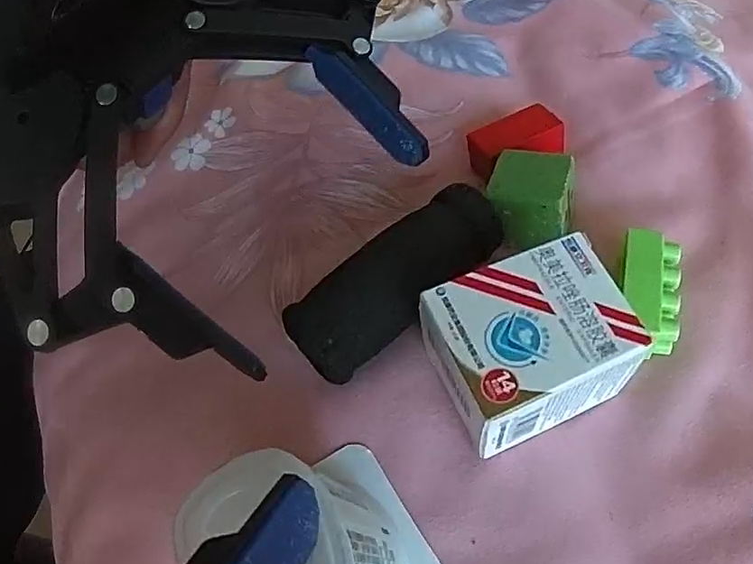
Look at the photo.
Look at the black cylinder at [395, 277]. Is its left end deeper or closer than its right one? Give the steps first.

Ends: left [305, 358]; right [487, 200]
Axis, right to left (right, down, forward): x=-0.74, y=0.63, z=-0.25
Result: Closer

